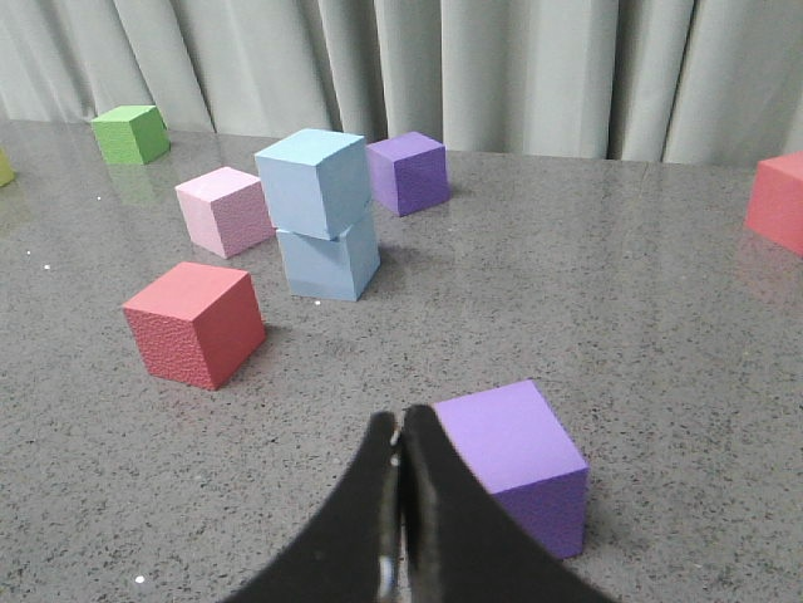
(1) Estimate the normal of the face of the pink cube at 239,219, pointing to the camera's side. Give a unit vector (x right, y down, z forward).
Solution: x=0.73, y=0.33, z=-0.60
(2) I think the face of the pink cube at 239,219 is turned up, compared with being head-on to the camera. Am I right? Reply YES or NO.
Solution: NO
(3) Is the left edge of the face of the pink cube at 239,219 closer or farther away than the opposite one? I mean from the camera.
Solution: Closer
